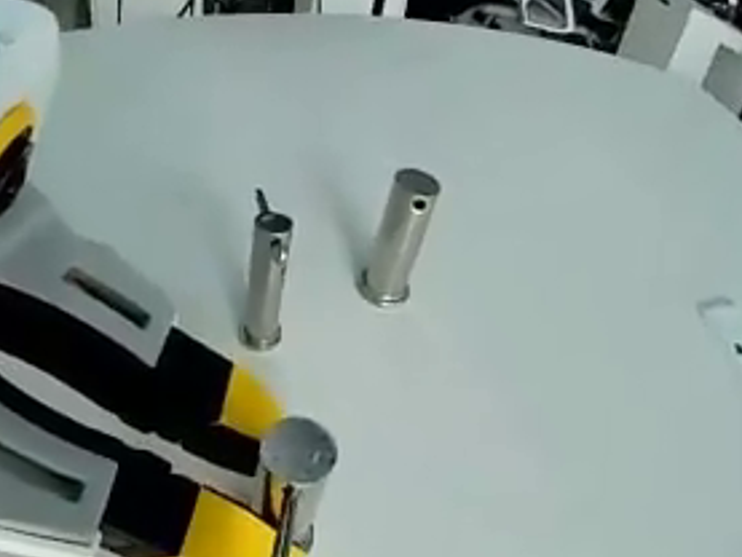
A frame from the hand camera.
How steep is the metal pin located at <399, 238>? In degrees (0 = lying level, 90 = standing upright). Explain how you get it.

Ends: upper <420, 171>; lower <377, 305>
Axis, lower to upper (right, down, forward): (0.23, -0.71, -0.66)
Up: (0.23, -0.70, -0.67)
Result: 89 deg

